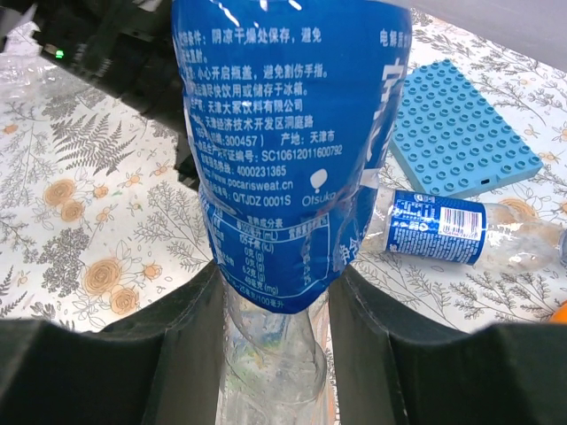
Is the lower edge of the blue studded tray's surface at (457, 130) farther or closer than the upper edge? closer
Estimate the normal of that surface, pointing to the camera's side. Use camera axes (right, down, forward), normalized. (-0.12, -0.51, -0.85)
